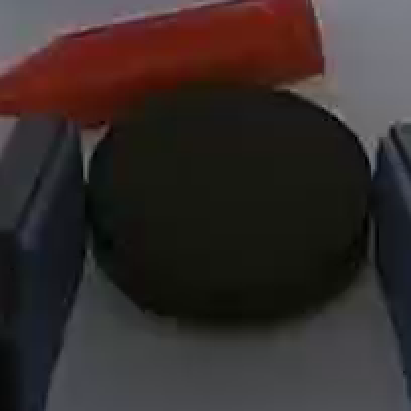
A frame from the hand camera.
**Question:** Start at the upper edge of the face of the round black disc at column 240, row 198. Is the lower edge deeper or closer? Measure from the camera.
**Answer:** Closer

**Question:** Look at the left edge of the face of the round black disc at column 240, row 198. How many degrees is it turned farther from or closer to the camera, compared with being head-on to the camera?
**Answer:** 2 deg farther from the camera

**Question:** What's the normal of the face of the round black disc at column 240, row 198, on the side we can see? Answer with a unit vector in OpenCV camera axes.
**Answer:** (-0.04, -0.57, -0.82)

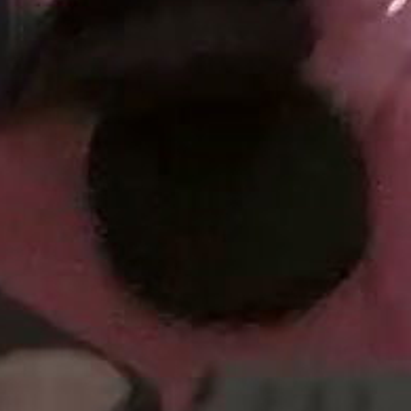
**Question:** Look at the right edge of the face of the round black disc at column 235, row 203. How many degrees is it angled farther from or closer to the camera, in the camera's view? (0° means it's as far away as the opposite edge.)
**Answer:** 12 deg closer to the camera

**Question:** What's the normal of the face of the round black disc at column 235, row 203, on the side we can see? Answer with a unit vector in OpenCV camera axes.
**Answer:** (-0.21, -0.33, -0.92)

